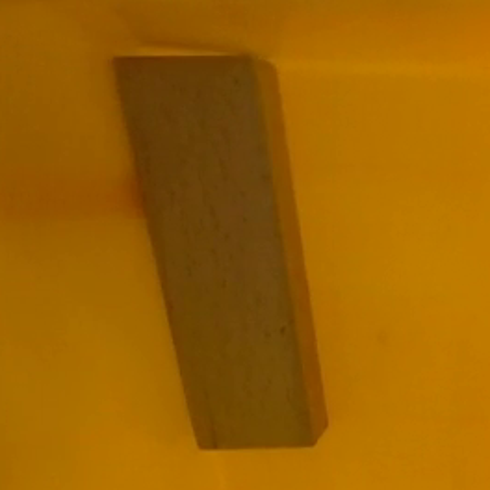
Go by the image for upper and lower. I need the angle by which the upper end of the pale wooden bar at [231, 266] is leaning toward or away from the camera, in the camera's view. toward by 6°
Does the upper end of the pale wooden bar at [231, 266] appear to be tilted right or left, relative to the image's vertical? left
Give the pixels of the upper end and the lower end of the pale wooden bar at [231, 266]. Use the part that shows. [196, 54] and [262, 453]
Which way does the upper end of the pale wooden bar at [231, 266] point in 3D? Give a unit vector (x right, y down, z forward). [-0.10, -0.99, -0.08]
